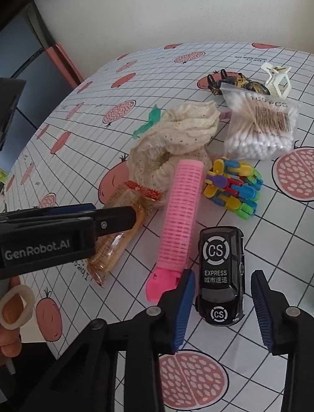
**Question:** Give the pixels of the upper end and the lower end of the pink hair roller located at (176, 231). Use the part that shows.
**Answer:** (195, 159) and (161, 304)

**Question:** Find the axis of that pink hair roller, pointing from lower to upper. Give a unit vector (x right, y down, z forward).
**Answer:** [0.26, -0.96, 0.13]

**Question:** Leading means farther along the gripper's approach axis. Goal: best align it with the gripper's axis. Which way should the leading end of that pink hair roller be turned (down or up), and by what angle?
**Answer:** turn it down by 68 degrees

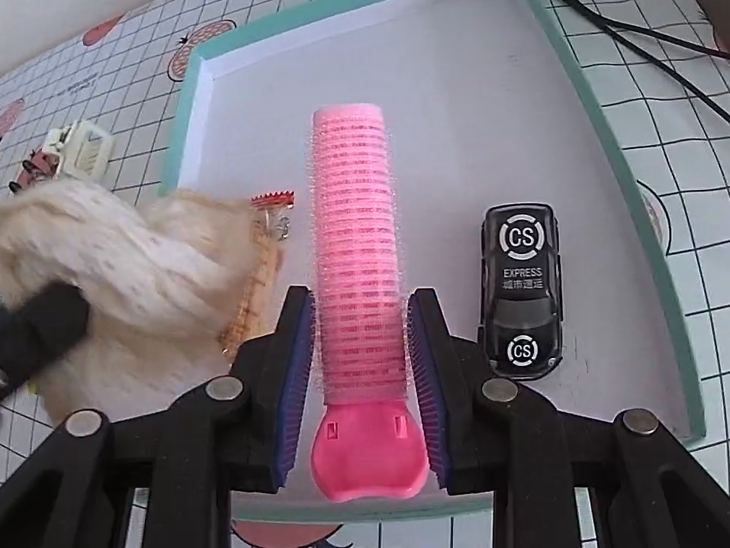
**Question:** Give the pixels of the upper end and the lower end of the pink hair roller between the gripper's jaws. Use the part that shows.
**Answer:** (345, 104) and (377, 500)

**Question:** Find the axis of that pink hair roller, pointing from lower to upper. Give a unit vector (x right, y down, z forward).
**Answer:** [-0.08, -0.98, 0.16]

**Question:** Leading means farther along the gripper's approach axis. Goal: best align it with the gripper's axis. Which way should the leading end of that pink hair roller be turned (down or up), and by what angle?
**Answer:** turn it down by 54 degrees

